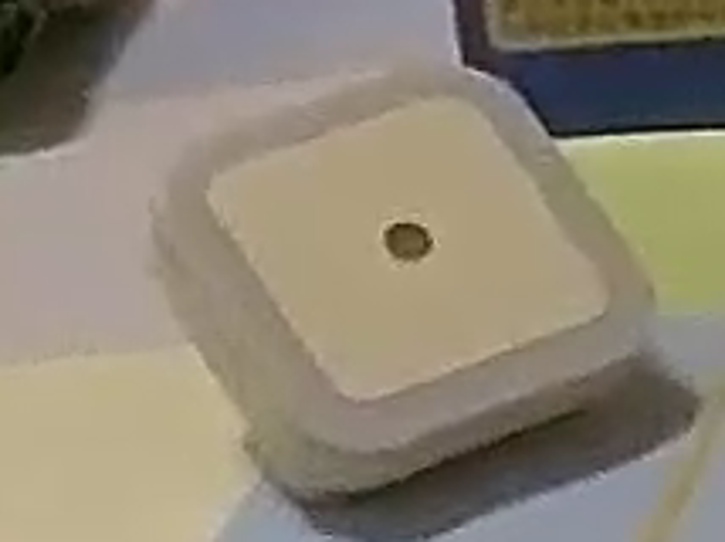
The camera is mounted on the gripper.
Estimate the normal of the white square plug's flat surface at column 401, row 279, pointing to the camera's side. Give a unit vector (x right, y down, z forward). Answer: (0.15, -0.55, -0.82)
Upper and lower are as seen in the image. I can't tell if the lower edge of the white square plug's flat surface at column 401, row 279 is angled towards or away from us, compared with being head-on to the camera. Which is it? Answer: towards
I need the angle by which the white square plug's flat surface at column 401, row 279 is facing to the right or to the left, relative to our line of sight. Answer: right by 12 deg
